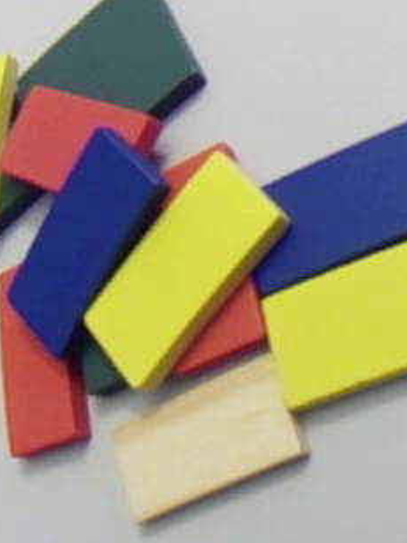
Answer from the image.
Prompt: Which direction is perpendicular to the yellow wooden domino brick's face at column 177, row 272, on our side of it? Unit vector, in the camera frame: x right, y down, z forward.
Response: (-0.51, -0.23, -0.83)

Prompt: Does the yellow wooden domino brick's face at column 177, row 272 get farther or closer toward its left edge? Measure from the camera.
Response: Farther.

